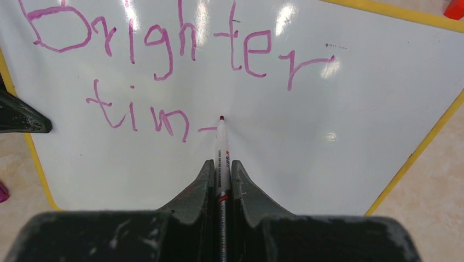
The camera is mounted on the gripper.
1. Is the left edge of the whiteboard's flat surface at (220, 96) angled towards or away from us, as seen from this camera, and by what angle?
away by 8°
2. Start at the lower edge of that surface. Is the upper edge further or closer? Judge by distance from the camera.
closer
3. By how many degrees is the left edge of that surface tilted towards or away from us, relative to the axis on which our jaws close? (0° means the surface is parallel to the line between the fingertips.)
away by 5°
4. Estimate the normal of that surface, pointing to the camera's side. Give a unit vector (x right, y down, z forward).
(-0.08, 0.54, -0.84)
